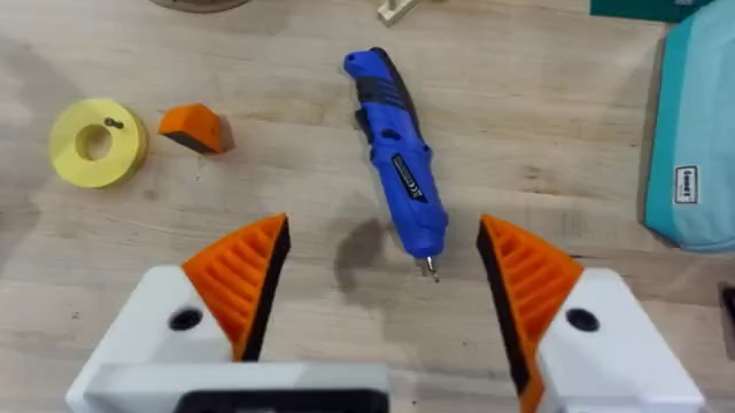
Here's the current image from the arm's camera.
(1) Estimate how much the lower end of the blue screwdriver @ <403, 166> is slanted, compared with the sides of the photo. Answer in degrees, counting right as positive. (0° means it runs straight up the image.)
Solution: 16
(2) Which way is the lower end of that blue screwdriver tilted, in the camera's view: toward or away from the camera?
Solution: Toward the camera
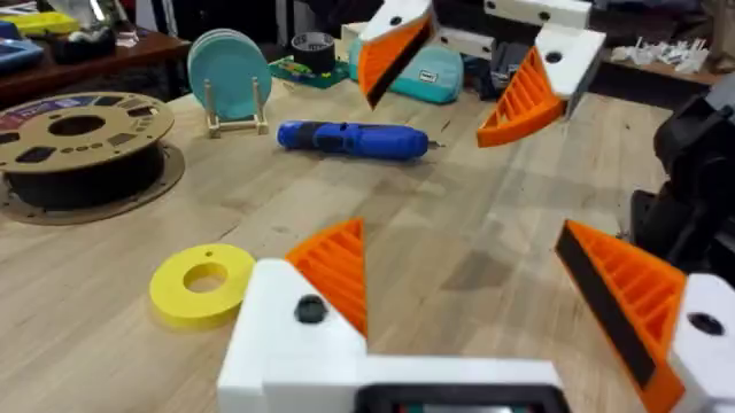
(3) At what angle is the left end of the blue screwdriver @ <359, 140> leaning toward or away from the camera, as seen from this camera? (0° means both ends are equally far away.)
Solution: Away from the camera by 6°
